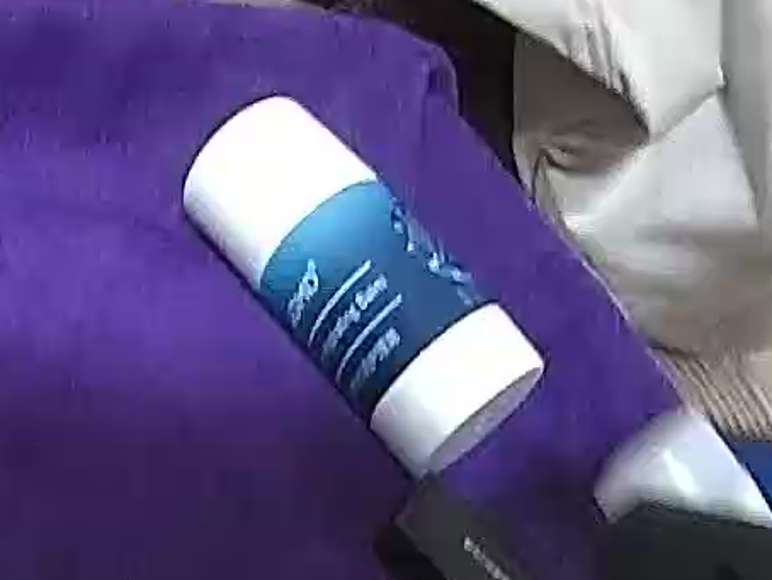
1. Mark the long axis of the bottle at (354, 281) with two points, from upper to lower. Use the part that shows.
(213, 135) and (484, 438)
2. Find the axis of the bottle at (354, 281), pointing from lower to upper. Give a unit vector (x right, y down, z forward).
(-0.65, -0.71, 0.27)
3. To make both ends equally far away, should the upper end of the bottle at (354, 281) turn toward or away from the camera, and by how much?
Turn it 18 degrees toward the camera.
